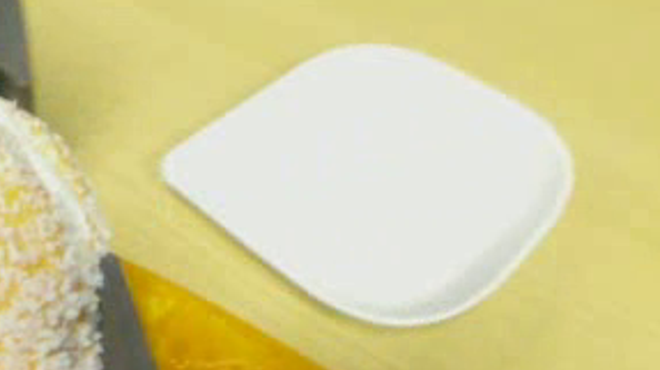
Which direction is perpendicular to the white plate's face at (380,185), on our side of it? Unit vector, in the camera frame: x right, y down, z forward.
[0.13, -0.58, -0.80]
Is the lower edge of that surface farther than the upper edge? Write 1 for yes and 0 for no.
0
